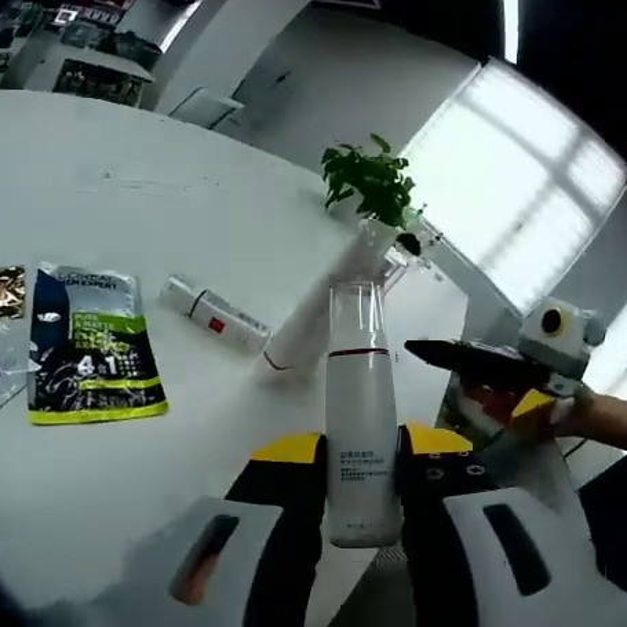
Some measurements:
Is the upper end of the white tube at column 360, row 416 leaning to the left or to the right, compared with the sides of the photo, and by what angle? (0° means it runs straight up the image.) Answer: to the left by 3 deg
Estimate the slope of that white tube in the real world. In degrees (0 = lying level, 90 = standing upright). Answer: 20 deg
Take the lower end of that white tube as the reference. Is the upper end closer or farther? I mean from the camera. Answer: farther
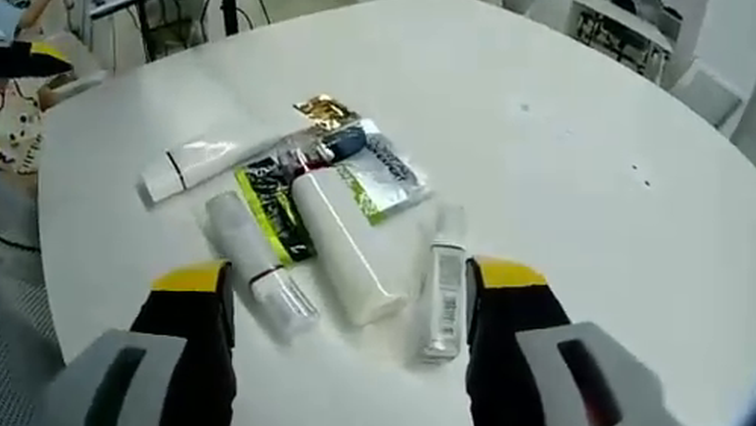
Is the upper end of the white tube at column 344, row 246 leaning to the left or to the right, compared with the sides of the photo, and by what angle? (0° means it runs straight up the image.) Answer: to the left by 23 deg
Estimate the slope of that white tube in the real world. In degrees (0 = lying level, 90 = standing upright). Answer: 7 deg
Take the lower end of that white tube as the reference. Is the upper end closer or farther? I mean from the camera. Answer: farther
